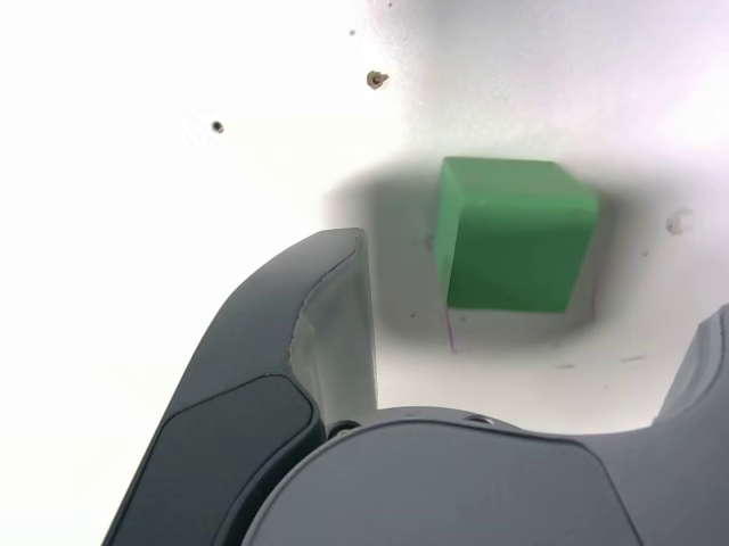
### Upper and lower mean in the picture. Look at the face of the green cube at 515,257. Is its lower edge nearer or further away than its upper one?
Further away.

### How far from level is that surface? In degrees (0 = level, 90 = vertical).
1 degree.

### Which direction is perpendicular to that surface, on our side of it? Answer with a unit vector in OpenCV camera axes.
(-0.01, 0.50, -0.87)

